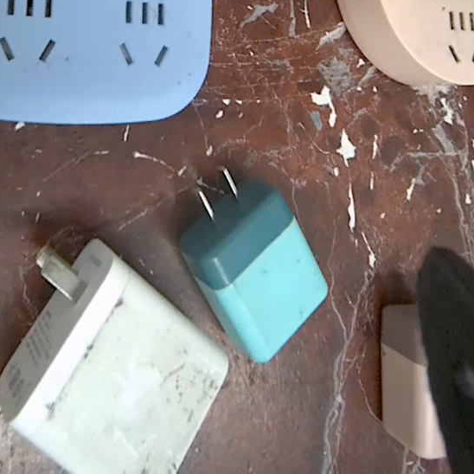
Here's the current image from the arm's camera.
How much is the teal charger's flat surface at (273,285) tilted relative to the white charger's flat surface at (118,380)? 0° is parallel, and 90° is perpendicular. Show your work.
Normal (right, down, forward): [0.52, 0.23, -0.82]
Other normal: [0.49, 0.19, -0.85]
Result: 3°

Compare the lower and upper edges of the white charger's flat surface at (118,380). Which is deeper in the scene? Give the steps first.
Normal (right, down, forward): [0.49, 0.19, -0.85]
Result: Lower

